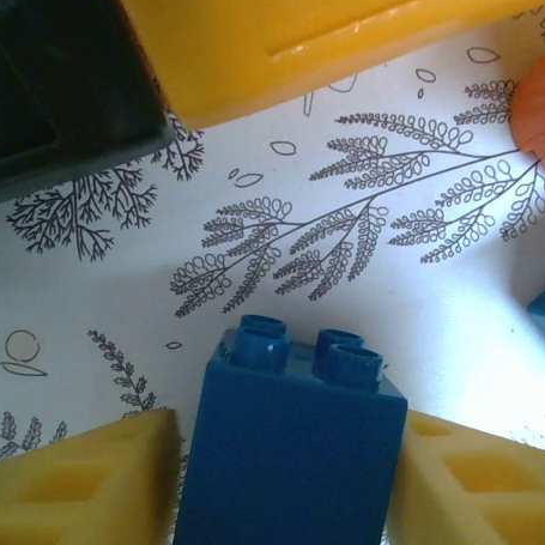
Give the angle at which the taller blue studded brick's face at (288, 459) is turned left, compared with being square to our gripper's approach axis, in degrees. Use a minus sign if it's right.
-2
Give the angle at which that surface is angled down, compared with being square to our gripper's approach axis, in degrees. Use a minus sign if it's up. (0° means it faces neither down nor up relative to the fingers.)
-25
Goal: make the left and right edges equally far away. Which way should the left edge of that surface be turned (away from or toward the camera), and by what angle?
turn it 3 degrees away from the camera
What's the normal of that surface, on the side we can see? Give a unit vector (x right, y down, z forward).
x=0.02, y=0.04, z=-1.00
